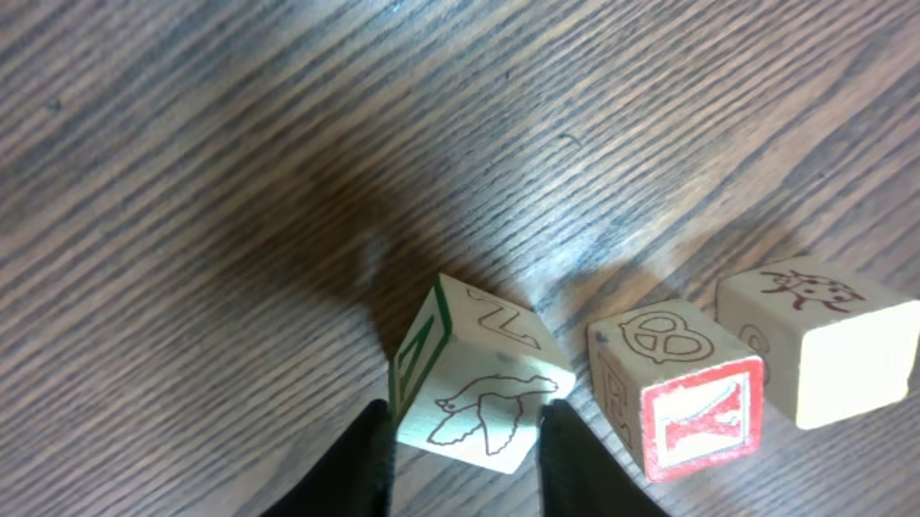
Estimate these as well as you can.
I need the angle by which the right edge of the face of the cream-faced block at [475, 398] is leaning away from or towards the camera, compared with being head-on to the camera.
Away from the camera by 10 degrees

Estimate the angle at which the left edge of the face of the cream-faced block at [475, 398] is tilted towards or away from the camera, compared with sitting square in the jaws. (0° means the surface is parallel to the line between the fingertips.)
Towards the camera by 7 degrees

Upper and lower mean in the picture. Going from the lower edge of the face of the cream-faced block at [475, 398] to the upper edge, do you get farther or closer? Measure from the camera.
Closer

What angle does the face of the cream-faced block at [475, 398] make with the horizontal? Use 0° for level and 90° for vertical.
5 degrees

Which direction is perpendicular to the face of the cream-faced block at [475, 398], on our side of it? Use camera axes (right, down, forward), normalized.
(0.12, 0.27, -0.95)

